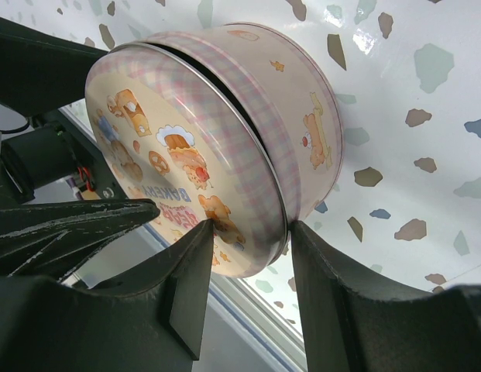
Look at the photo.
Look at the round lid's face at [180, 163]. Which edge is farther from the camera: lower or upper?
lower
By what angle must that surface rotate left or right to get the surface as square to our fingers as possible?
turn it right by 38 degrees
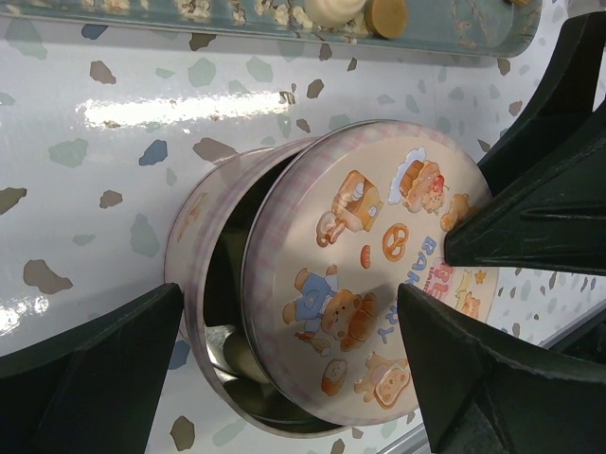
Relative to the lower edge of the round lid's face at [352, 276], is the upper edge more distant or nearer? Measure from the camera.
nearer
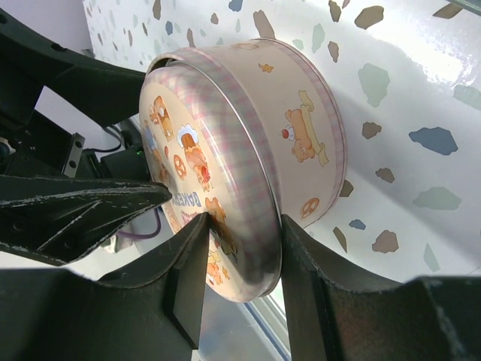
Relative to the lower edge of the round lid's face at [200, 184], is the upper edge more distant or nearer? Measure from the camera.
nearer
